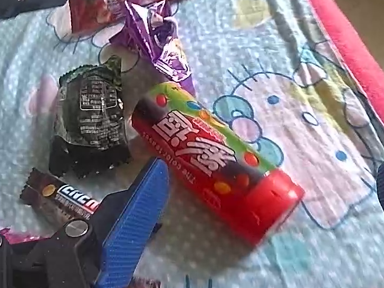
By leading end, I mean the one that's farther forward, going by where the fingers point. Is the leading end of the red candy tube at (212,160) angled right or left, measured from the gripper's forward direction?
Left.
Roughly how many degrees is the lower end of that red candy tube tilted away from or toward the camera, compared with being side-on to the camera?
Toward by 24 degrees.
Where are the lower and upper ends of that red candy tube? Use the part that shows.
(280,224) and (148,92)
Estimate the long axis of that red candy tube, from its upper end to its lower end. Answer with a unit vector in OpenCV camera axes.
(0.62, 0.65, -0.44)
